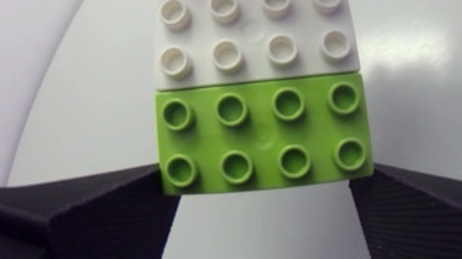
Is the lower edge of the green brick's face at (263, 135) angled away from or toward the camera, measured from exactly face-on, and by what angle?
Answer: toward the camera by 2°
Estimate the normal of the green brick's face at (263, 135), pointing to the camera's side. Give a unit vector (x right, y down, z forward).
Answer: x=-0.14, y=-0.05, z=-0.99
